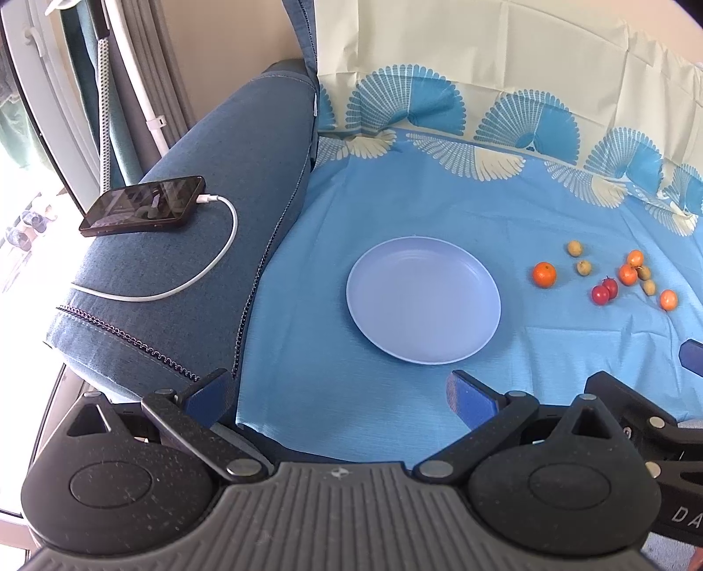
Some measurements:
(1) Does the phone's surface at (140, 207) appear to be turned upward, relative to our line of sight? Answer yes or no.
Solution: yes
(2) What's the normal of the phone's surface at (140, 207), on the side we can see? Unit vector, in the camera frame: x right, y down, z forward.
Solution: (0.02, -0.59, -0.81)
